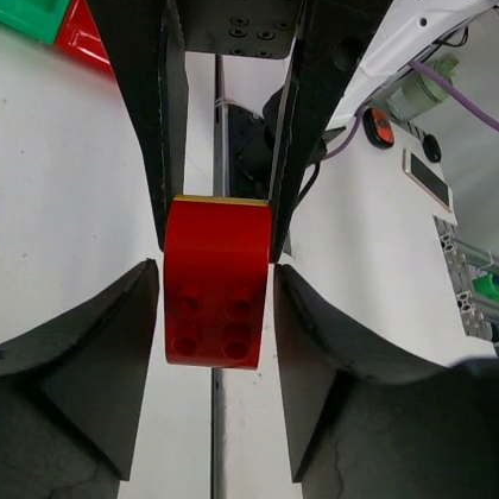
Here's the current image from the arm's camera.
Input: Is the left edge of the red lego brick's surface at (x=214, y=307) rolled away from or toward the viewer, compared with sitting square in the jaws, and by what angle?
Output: Away by 5 degrees.
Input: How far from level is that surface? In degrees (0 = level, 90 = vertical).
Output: 68 degrees.
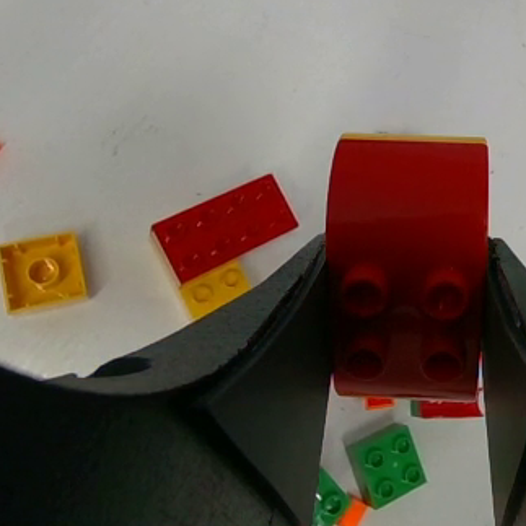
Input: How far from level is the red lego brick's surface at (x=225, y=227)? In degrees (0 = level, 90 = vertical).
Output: 3 degrees.
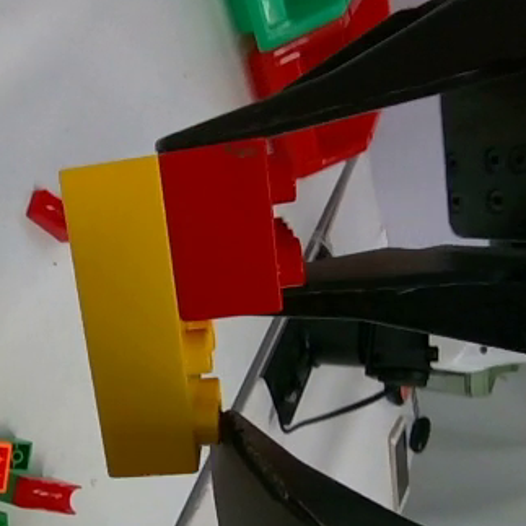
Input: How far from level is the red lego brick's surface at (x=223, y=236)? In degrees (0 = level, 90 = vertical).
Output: 62 degrees.
